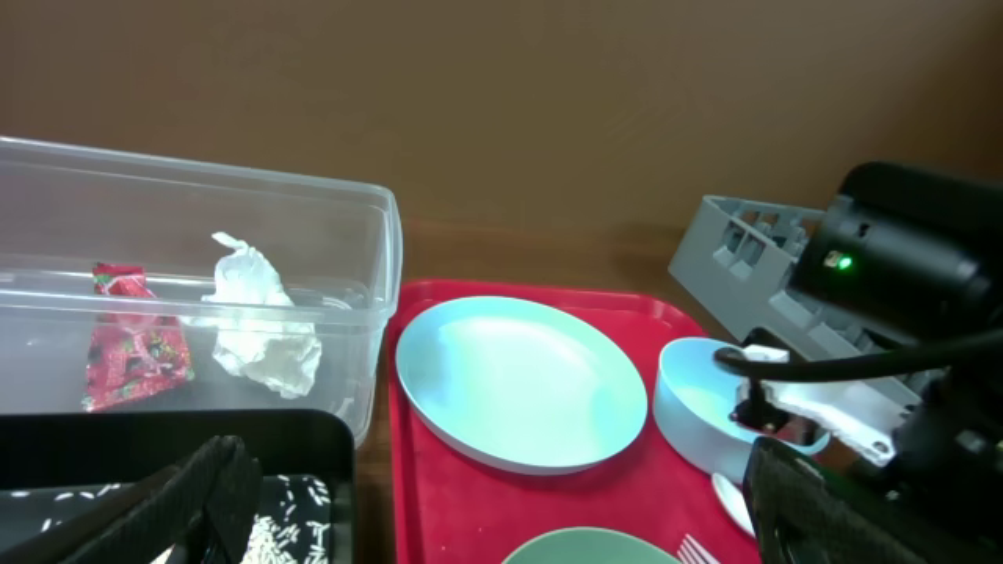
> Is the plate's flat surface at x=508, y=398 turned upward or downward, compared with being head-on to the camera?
Up
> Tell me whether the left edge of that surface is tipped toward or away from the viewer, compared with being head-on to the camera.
Toward
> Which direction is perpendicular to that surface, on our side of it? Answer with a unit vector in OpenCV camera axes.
x=0.21, y=-0.85, z=-0.48
